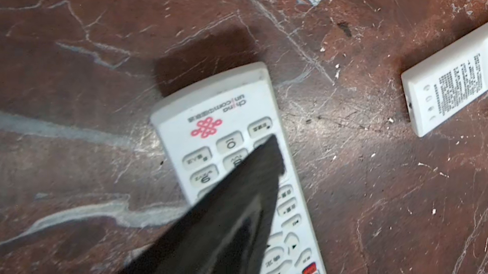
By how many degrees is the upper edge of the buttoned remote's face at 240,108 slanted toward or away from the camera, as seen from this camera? 31 deg toward.
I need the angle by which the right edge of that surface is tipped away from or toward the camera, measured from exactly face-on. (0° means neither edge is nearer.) 12 deg away.
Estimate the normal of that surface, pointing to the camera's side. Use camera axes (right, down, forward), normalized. [0.20, 0.55, -0.81]
